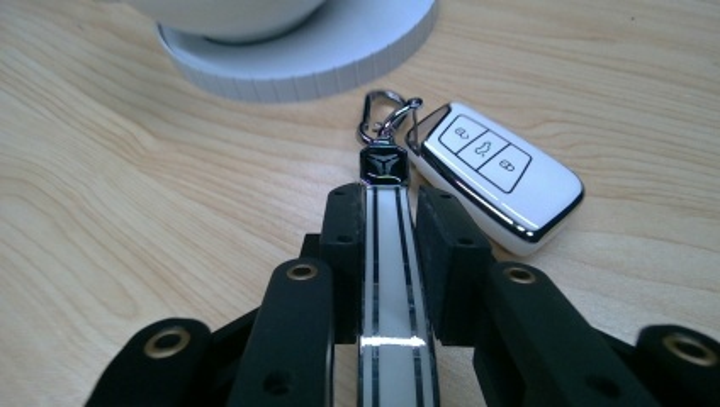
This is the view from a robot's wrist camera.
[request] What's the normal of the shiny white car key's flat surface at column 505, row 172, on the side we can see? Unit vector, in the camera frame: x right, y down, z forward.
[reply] x=-0.15, y=-0.48, z=-0.86
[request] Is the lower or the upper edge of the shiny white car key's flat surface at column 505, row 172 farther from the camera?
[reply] upper
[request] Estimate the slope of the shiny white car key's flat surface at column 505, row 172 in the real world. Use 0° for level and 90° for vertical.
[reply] 4°
